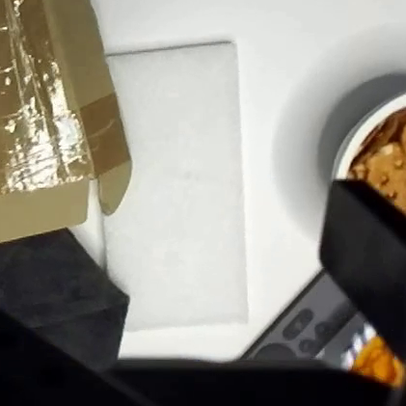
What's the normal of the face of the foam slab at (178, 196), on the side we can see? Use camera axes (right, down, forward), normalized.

[0.35, 0.28, -0.89]

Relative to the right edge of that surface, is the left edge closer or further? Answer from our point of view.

Closer.

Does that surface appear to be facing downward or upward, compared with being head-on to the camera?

Down.

